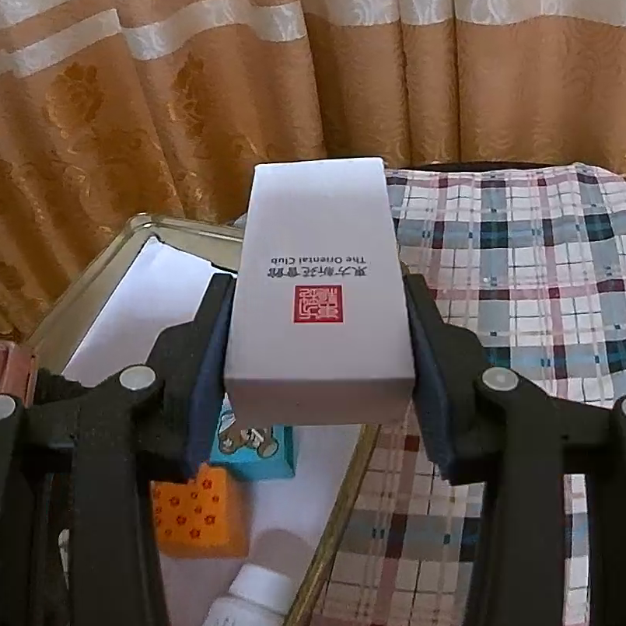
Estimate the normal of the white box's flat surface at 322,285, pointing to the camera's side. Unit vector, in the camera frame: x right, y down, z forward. (-0.05, -0.56, -0.83)
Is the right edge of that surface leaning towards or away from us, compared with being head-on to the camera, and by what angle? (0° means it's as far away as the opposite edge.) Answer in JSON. {"direction": "towards", "degrees": 2}
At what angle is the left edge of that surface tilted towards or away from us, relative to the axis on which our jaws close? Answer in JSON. {"direction": "away", "degrees": 3}
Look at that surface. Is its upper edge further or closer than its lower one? Further.
